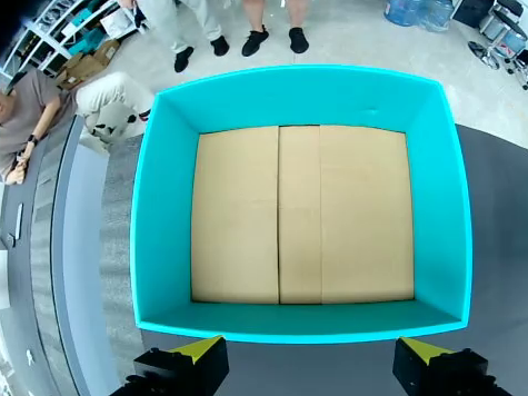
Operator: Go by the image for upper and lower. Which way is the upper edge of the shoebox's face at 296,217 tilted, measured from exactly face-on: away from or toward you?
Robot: away
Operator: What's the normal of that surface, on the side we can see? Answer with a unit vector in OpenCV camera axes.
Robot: [-0.18, -0.23, -0.96]
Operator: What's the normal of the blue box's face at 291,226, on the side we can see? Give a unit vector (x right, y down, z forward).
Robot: [-0.19, -0.23, -0.96]
